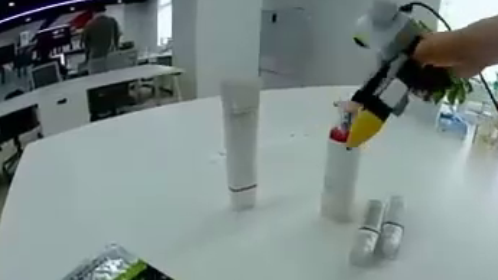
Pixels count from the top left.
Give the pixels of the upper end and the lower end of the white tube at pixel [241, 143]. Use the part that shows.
[240, 78] and [243, 208]
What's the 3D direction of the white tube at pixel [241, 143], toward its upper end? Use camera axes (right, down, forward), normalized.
(-0.01, -0.96, -0.29)
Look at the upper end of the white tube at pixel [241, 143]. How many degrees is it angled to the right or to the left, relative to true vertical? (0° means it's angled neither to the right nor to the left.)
0 deg
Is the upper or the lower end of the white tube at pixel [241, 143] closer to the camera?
upper
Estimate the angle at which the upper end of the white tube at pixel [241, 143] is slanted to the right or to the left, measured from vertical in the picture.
1 deg left
